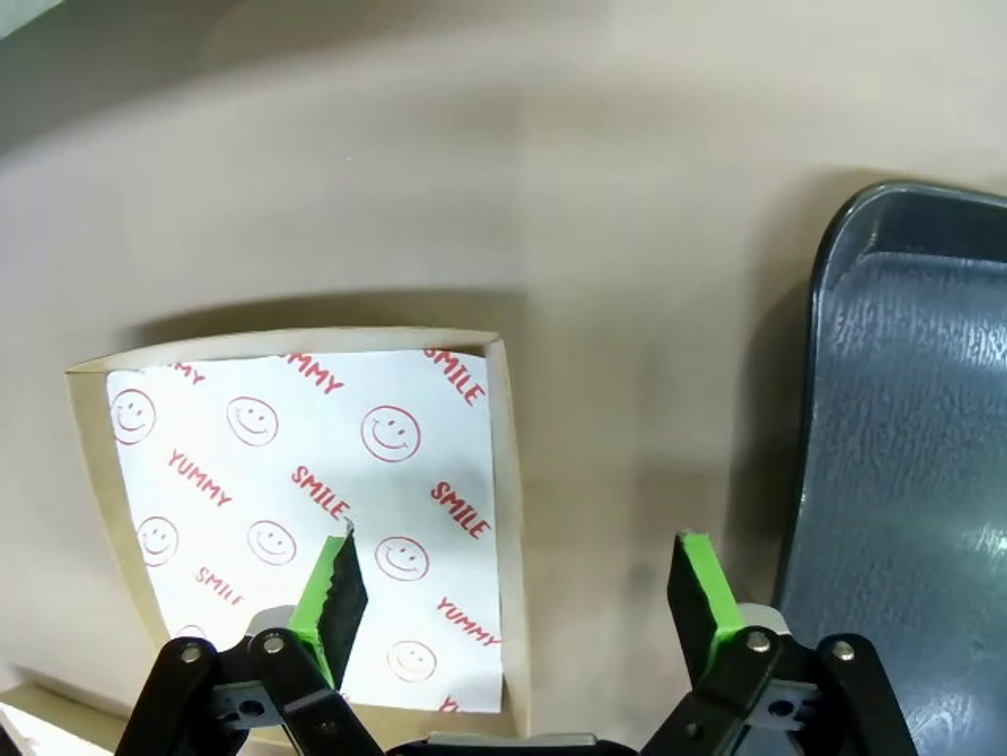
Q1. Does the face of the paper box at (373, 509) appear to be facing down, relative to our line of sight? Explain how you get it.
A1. Normal (right, down, forward): (-0.04, 0.26, -0.96)
Result: Yes.

